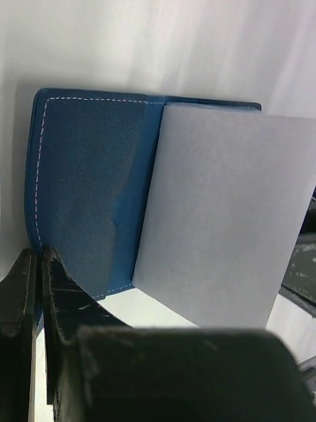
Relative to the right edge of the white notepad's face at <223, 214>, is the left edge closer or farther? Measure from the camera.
Farther
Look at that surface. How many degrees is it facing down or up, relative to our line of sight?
Down by 8 degrees
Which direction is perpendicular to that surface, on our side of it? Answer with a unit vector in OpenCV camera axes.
x=-0.54, y=0.11, z=-0.84
